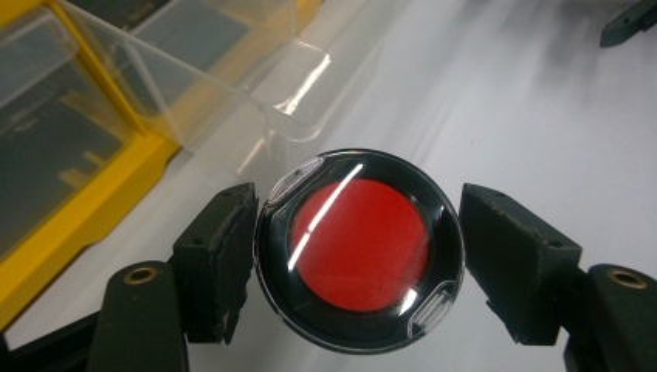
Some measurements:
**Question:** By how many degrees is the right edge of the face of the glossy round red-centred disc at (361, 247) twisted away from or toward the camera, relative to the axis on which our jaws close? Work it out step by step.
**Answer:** Normal (right, down, forward): (0.01, -0.35, -0.93)
Line between the fingertips: (1.00, 0.00, 0.00)
Result: Away from the camera by 1°

